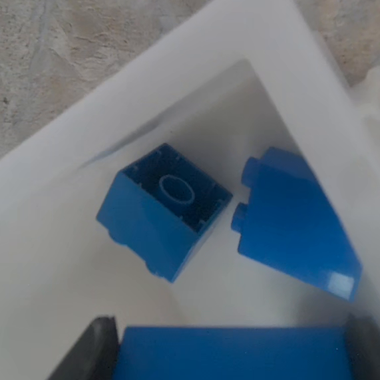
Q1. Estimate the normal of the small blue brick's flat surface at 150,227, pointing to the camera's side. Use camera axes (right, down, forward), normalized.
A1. (-0.36, 0.30, -0.88)

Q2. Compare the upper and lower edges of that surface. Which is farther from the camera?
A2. The lower edge.

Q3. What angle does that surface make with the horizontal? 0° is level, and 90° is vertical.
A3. 6°.

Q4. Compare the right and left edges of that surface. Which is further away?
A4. The left edge.

